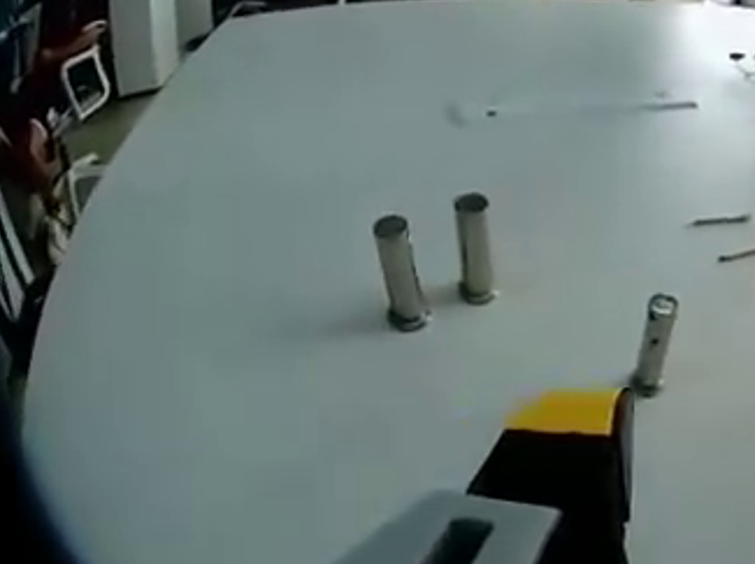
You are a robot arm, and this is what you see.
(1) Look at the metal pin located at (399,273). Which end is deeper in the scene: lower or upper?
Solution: Lower
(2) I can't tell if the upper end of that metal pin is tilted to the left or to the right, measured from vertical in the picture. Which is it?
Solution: Left
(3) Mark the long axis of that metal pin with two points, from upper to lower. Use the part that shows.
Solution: (389,215) and (412,330)
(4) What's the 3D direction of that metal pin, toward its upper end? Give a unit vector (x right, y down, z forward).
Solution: [-0.18, -0.76, -0.63]
